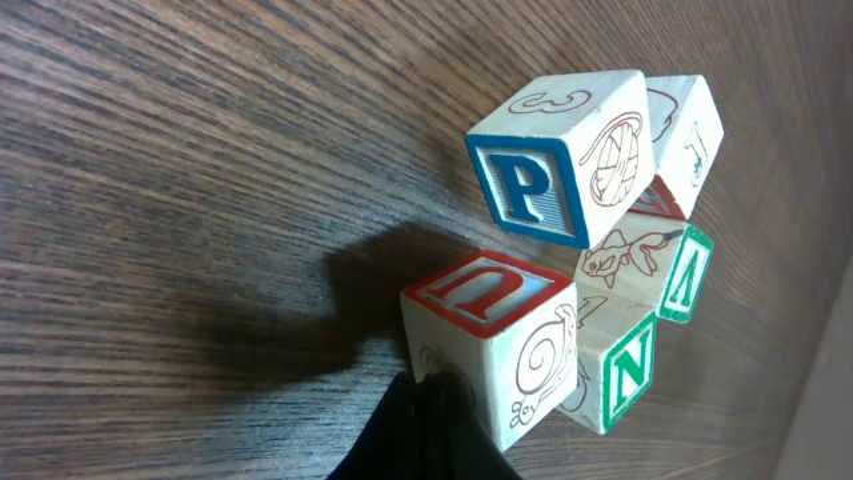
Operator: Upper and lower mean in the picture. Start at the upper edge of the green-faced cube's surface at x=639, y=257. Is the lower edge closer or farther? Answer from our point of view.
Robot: closer
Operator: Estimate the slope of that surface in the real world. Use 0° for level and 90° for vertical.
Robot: 90 degrees
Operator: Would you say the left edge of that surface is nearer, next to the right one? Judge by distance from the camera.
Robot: no
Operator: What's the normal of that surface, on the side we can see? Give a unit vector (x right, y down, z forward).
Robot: x=-0.73, y=-0.22, z=-0.65
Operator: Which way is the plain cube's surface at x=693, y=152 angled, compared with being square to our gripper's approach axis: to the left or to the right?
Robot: to the right
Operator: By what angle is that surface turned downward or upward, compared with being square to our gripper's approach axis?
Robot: upward by 10 degrees
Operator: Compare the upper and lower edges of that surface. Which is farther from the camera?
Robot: the lower edge
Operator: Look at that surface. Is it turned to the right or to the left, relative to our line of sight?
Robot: to the right
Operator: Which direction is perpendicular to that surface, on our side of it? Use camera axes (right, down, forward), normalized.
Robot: x=0.59, y=0.23, z=-0.77
